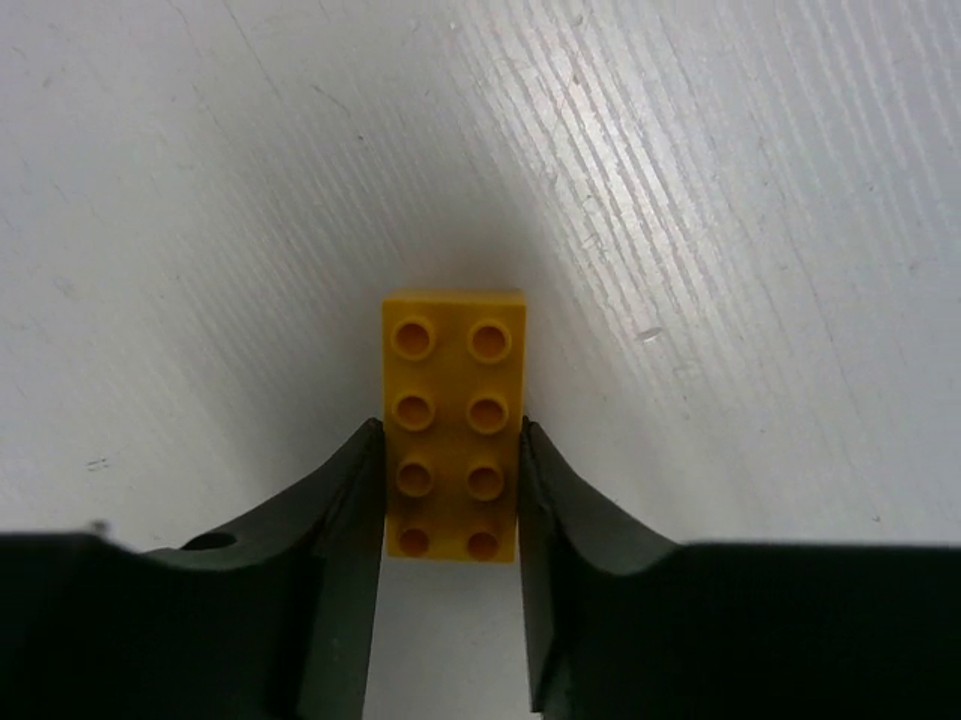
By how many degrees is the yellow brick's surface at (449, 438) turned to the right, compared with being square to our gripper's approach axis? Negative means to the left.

-3

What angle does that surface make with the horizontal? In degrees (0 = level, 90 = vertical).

1°.

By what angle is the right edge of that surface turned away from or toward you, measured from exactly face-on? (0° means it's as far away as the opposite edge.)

6° toward.

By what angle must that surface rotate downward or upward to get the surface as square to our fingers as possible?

Turn it 34° down.

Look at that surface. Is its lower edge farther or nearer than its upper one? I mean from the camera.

Farther.

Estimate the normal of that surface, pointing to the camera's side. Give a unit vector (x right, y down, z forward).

[-0.05, 0.27, -0.96]

